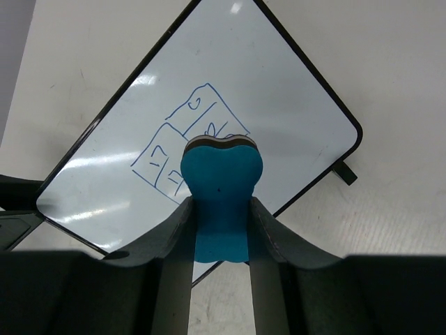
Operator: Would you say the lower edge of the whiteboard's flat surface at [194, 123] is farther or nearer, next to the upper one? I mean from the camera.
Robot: farther
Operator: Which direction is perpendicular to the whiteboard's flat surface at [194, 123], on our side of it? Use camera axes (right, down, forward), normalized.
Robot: x=0.10, y=0.42, z=-0.90
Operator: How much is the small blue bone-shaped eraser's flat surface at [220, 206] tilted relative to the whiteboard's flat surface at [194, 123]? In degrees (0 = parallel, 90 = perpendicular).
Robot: 5°
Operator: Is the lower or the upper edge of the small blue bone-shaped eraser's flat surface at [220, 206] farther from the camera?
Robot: lower
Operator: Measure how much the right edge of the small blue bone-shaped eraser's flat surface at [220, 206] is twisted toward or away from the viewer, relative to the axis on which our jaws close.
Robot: away by 2°
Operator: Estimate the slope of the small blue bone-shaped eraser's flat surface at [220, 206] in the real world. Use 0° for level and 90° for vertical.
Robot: 38°
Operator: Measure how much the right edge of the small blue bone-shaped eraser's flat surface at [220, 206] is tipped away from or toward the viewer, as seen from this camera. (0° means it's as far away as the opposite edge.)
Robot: away by 1°
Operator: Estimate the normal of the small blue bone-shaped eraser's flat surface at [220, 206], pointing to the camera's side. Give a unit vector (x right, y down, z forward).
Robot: x=0.02, y=0.47, z=-0.88
